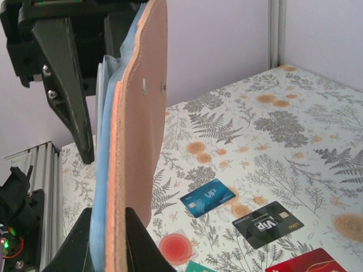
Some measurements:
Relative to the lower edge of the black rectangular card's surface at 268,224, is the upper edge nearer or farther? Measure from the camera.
Farther.

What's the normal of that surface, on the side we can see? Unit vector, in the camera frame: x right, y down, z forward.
[-0.16, -0.78, -0.61]

